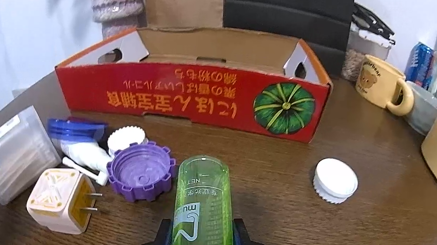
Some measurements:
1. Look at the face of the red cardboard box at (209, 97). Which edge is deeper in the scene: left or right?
The left edge.
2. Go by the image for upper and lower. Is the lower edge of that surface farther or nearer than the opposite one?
Farther.
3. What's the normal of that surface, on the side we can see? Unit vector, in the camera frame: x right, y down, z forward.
[-0.20, 0.58, -0.79]
